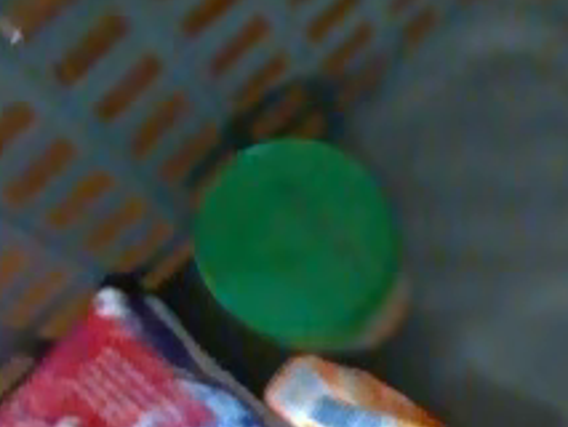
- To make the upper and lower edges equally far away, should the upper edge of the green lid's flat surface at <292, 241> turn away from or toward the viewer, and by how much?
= turn it toward the viewer by 9°
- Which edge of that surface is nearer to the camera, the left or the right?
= right
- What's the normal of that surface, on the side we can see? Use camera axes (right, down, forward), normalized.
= x=-0.19, y=-0.18, z=-0.96
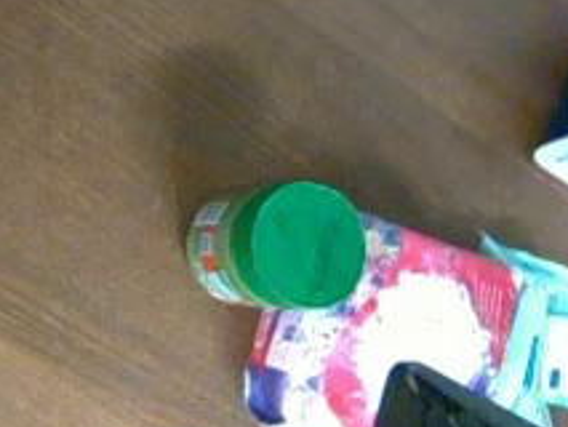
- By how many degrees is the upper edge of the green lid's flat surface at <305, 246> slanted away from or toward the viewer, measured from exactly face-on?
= away by 1°
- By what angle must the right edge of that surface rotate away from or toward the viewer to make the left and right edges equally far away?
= turn it toward the viewer by 30°
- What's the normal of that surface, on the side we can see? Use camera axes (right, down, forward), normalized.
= x=0.48, y=-0.05, z=-0.87
